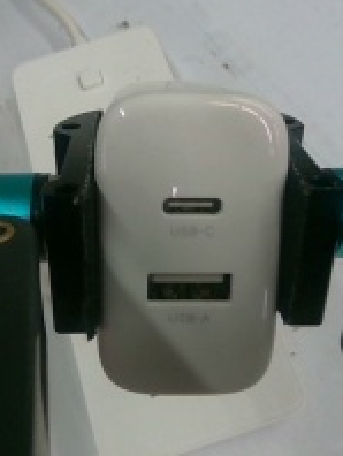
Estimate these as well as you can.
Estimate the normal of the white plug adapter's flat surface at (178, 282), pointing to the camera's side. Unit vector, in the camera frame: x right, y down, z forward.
x=0.04, y=0.31, z=-0.95
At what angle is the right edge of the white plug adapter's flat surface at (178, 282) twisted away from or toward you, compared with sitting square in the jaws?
Toward me by 2 degrees.
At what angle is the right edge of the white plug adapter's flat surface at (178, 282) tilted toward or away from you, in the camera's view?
Away from me by 3 degrees.
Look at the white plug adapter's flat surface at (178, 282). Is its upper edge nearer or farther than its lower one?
Nearer.
